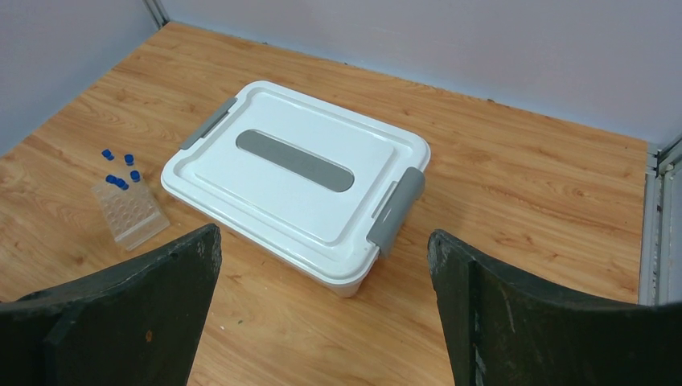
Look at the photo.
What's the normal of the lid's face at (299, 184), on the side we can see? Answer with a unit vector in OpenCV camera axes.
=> x=-0.08, y=-0.55, z=-0.83
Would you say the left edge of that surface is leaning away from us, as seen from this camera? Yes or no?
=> yes
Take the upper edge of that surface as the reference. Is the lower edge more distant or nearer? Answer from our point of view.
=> nearer
